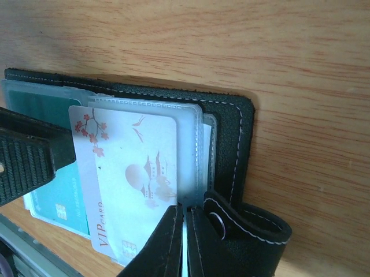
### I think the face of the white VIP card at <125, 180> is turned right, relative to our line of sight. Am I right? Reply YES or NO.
NO

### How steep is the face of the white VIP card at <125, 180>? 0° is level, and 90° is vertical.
5°.

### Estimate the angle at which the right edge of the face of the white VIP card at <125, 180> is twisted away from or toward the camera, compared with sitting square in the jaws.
24° toward the camera.

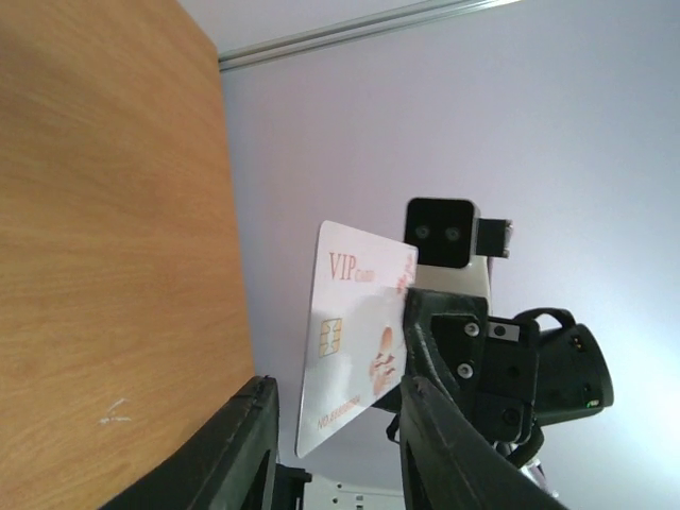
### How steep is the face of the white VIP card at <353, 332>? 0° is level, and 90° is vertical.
21°.

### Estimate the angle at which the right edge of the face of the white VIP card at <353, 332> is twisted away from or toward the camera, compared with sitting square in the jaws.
65° away from the camera.

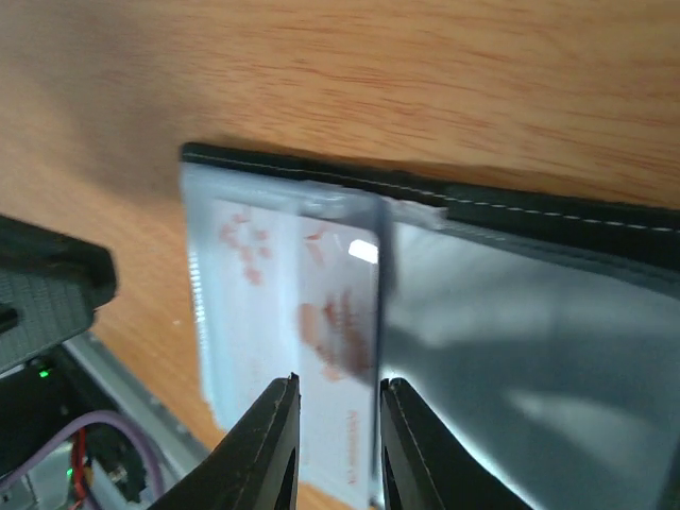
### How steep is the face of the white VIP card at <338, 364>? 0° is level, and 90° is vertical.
4°.

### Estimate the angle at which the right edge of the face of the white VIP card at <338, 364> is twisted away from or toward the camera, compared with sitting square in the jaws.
34° toward the camera.

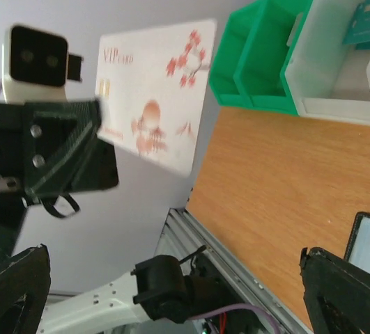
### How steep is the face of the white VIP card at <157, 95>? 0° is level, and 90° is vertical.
25°.

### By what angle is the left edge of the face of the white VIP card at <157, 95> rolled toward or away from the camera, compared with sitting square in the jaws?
49° away from the camera.

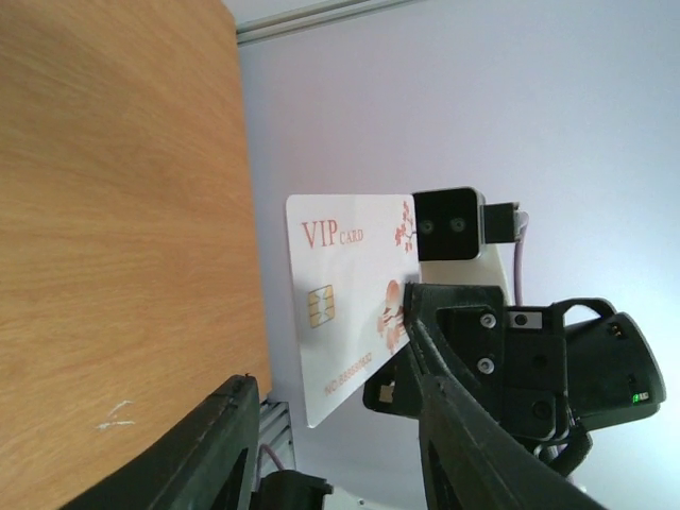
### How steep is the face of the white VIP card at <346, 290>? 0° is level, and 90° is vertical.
16°.

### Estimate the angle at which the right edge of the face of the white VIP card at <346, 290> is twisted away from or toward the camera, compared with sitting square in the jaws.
62° away from the camera.

